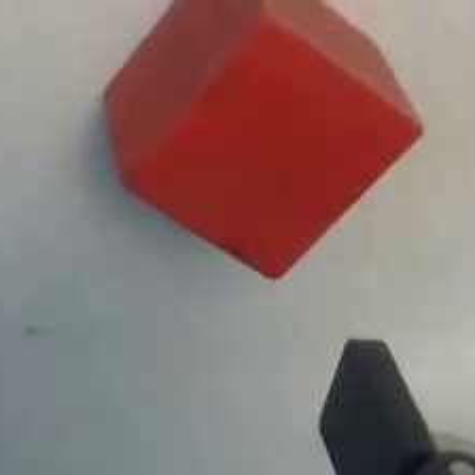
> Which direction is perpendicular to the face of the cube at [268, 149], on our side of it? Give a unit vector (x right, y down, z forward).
(0.16, 0.51, -0.84)
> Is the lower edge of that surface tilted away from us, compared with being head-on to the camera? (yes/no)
yes
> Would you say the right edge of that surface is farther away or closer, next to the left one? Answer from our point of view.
farther away
